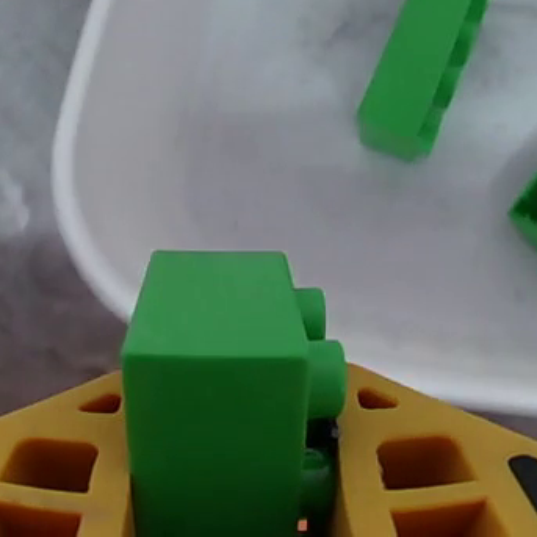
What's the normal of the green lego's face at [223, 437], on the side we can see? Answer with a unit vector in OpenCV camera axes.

(0.05, 0.33, -0.94)

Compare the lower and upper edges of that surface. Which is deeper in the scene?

lower

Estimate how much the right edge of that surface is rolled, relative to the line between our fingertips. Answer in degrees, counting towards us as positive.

0

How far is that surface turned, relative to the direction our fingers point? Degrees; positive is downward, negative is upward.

-25

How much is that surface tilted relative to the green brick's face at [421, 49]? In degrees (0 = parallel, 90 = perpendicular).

26°

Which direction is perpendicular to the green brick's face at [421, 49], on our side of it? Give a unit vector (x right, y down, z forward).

(-0.15, -0.06, -0.99)

